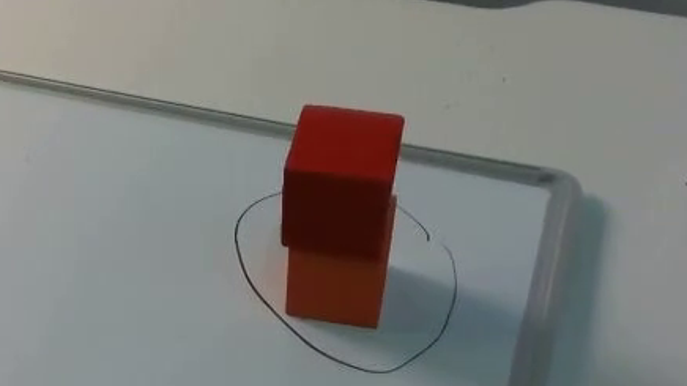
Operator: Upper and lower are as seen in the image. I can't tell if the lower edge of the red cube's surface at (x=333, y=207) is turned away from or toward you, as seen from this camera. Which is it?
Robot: Away.
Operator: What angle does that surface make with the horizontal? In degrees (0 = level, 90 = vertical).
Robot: 87 degrees.
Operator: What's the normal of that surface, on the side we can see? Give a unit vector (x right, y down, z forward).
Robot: (-0.12, 0.66, -0.74)
